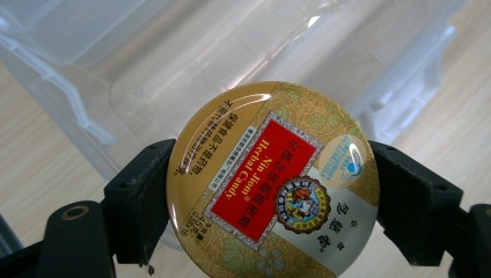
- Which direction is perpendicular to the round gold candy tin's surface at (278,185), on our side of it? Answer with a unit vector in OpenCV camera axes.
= (0.02, -0.10, -1.00)
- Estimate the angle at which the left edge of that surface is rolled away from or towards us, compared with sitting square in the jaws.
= 1 degree towards
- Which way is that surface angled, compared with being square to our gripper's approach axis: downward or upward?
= Up
